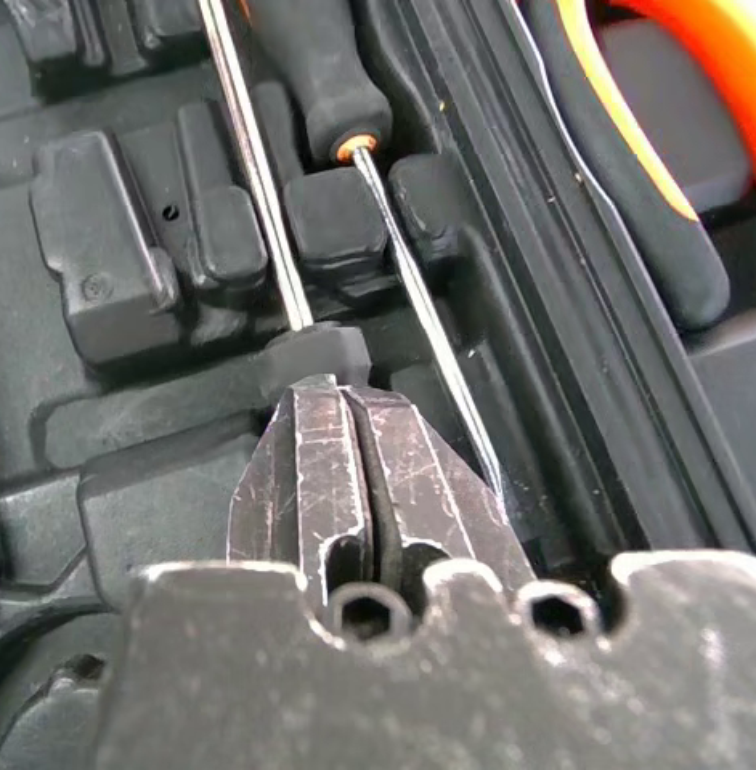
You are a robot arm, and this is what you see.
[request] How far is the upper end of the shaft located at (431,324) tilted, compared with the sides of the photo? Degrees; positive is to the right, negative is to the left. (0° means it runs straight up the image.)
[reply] -22
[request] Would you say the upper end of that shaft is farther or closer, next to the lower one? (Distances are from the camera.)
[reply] farther
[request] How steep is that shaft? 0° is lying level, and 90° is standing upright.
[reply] 3°
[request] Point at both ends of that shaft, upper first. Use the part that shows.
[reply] (358,149) and (503,499)
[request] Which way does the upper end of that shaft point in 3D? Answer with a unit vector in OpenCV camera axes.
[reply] x=-0.35, y=-0.92, z=0.15
